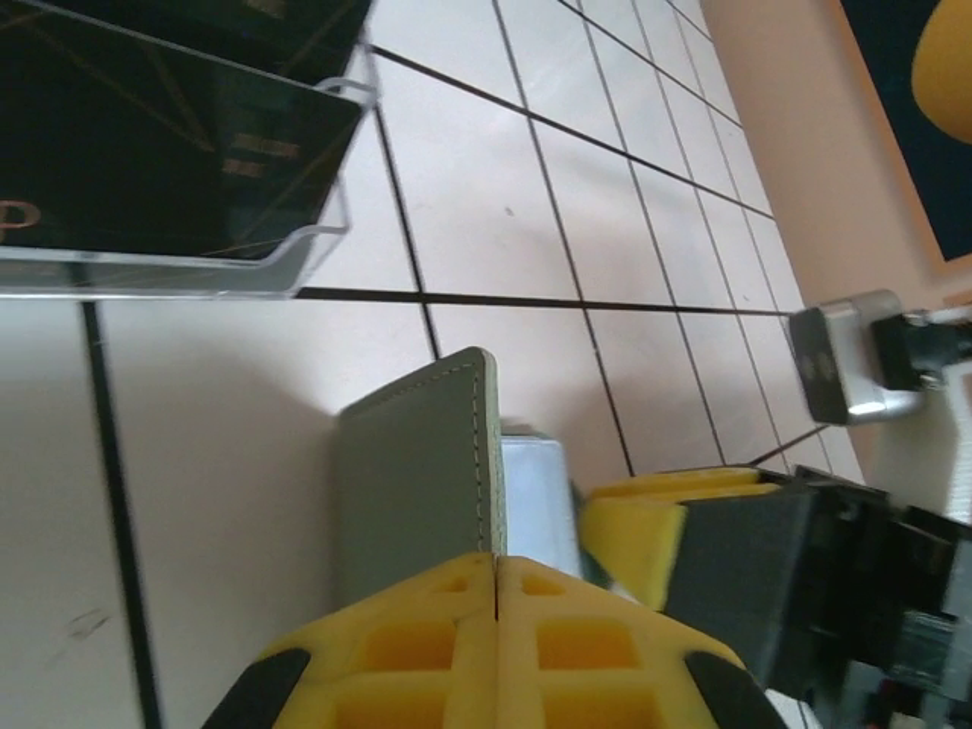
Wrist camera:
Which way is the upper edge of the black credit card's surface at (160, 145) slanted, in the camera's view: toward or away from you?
toward

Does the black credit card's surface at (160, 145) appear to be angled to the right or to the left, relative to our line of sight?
right

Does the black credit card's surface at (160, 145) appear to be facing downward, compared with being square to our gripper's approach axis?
yep

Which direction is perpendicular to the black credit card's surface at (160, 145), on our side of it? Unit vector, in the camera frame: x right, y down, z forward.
(0.59, 0.67, -0.46)

